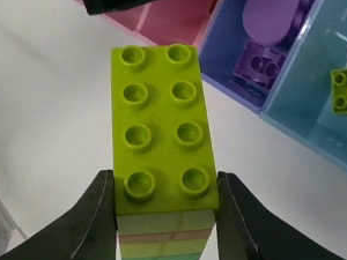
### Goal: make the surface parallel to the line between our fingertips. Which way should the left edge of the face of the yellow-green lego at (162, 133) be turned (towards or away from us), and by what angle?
turn it 3 degrees away from us

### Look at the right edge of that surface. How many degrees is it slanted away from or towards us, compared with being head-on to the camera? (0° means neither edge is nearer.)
1 degree away from us

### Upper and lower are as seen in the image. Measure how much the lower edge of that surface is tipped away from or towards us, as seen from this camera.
33 degrees towards us

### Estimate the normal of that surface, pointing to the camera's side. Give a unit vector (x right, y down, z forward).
x=0.04, y=-0.55, z=-0.83

